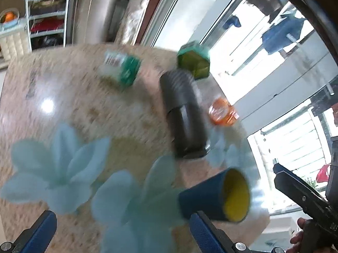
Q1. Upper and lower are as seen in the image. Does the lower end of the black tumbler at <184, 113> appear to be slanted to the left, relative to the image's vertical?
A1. no

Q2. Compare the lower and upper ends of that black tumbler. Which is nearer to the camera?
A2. lower

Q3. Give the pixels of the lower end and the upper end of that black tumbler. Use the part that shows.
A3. <191, 158> and <174, 69>

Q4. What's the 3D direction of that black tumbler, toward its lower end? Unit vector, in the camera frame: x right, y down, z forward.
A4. [0.12, 0.93, -0.35]

